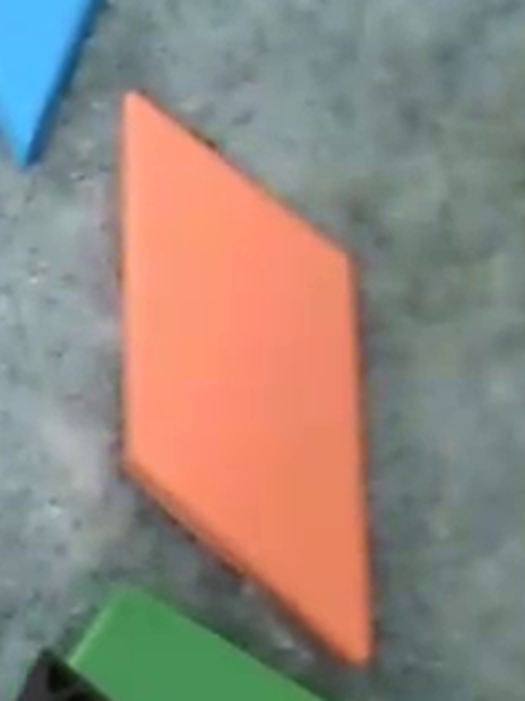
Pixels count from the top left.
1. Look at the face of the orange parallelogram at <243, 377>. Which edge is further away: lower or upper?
Upper.
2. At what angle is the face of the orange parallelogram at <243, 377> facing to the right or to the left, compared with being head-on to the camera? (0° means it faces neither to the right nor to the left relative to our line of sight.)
Right by 10°.
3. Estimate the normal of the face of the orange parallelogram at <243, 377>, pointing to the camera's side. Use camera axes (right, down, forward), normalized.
[0.18, -0.31, -0.93]
